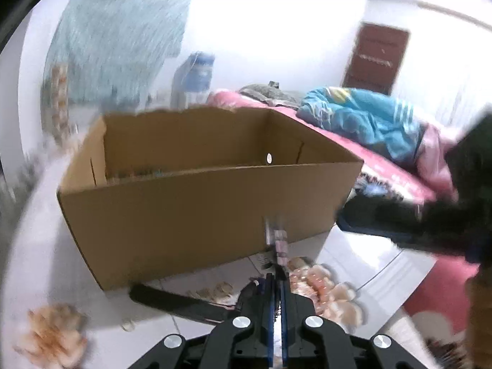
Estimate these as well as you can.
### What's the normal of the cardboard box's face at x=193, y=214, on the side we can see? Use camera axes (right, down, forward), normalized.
(0.41, 0.56, -0.72)

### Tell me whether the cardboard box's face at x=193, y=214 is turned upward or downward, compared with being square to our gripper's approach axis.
Down

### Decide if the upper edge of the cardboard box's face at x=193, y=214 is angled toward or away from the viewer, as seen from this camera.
Toward

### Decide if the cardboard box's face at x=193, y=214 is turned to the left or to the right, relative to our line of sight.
Right

